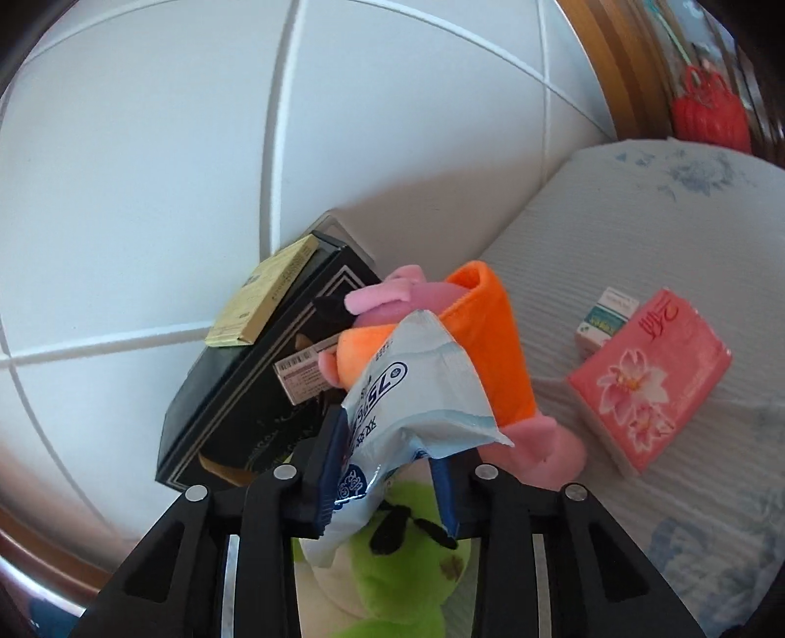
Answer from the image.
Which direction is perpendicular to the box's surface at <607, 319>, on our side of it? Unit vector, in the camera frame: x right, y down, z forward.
[-0.56, -0.61, -0.56]
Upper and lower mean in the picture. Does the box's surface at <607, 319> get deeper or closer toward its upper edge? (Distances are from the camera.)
deeper
